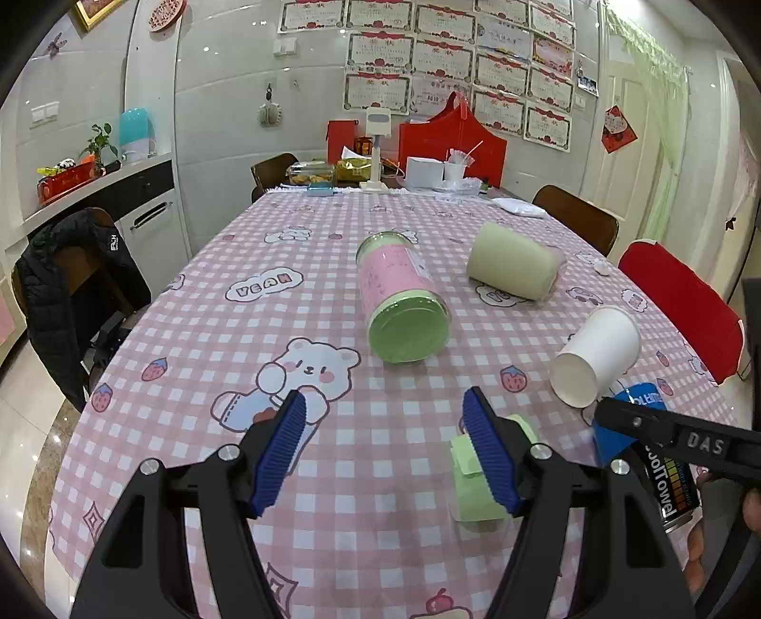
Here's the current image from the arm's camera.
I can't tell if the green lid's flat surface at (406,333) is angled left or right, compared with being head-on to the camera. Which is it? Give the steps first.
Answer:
Normal (right, down, forward): (0.13, 0.52, -0.84)
Result: right
